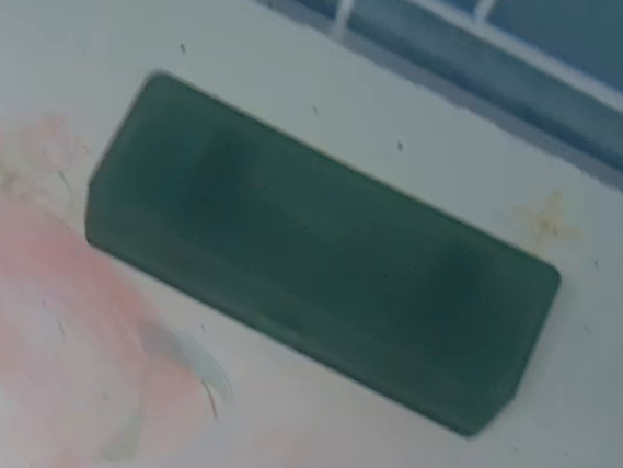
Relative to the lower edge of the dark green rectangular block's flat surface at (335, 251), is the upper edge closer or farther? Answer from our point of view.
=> Farther.
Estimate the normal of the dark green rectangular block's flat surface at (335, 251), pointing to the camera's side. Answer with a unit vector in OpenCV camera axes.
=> [0.26, -0.57, -0.78]
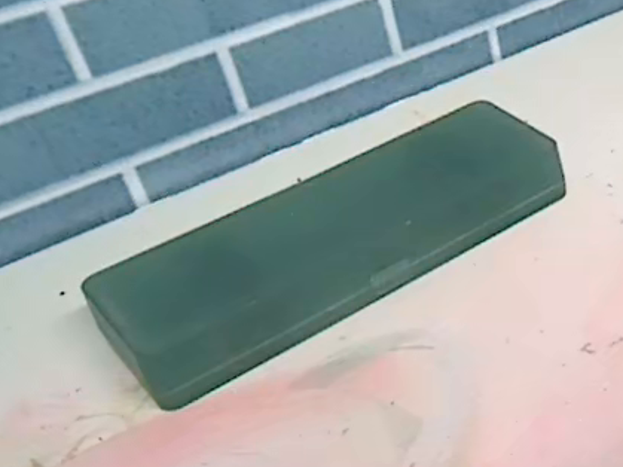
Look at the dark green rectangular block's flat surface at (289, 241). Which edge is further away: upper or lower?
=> Upper.
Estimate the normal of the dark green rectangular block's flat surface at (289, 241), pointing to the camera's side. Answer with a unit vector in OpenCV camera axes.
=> [-0.22, -0.77, -0.61]
